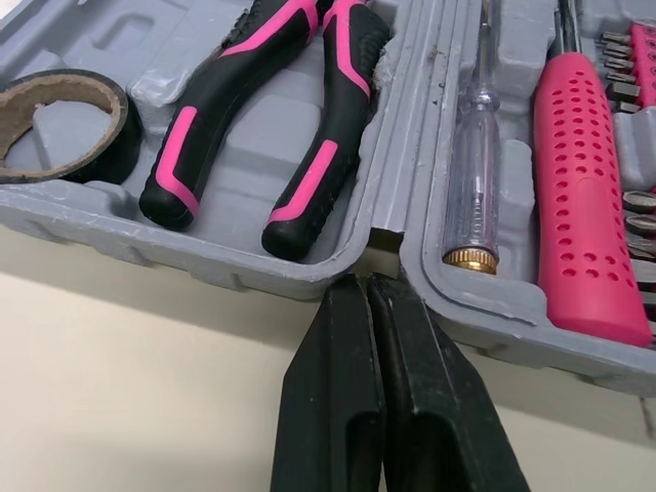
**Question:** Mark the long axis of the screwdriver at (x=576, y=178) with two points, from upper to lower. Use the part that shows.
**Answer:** (x=558, y=0) and (x=593, y=344)

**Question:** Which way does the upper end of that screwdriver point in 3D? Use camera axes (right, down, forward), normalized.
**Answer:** (0.22, -0.85, 0.48)

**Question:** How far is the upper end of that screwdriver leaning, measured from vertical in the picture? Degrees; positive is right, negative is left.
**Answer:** -6

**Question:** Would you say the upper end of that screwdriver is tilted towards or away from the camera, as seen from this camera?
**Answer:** Away

